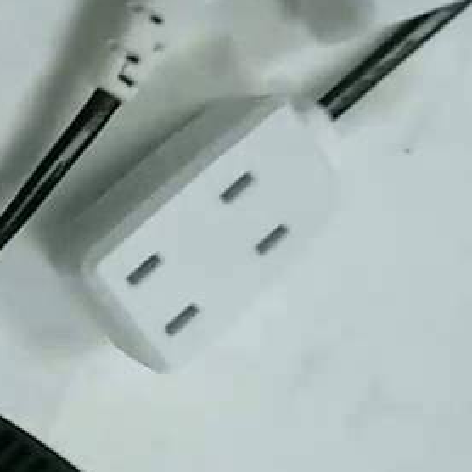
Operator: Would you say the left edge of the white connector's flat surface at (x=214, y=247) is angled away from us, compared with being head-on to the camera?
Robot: No
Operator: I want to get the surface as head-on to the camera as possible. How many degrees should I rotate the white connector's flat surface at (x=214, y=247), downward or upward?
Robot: Turn it 7° upward
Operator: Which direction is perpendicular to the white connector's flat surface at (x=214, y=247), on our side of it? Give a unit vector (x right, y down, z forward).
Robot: x=0.53, y=0.09, z=-0.84
